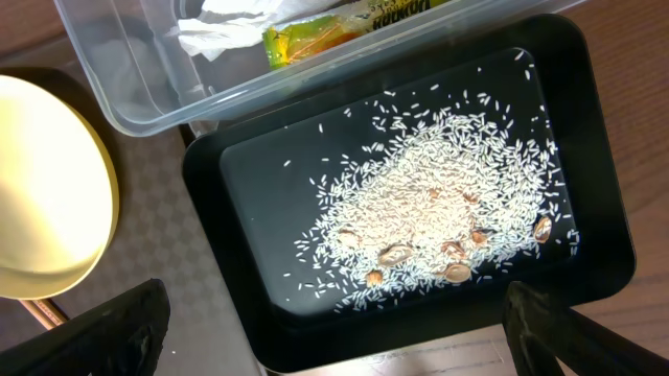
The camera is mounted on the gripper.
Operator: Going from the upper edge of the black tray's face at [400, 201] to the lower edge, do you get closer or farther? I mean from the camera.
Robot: Farther.
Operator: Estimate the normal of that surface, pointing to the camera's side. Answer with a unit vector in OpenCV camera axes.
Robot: [-0.10, 0.16, -0.98]
